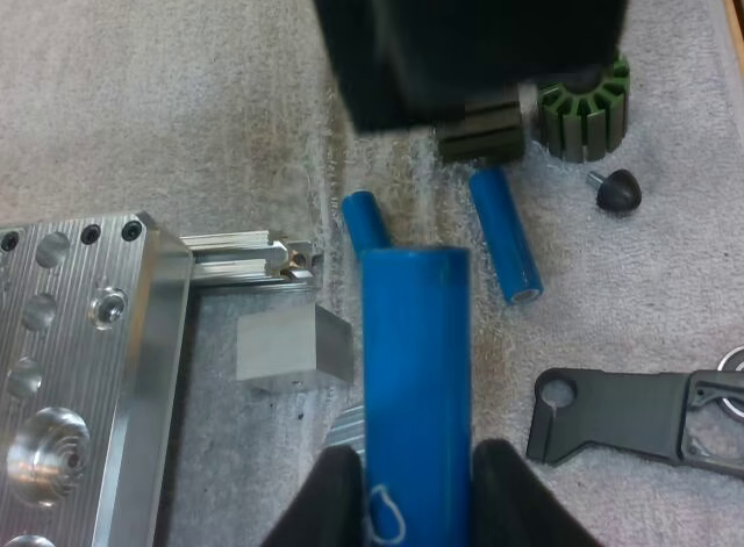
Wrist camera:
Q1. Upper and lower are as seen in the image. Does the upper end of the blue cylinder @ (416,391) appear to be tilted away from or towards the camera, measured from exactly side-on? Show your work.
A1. Ends: upper (415,248); lower (417,546)
Axis, lower to upper (right, down, forward): (-0.01, -1.00, -0.07)
Result: towards the camera

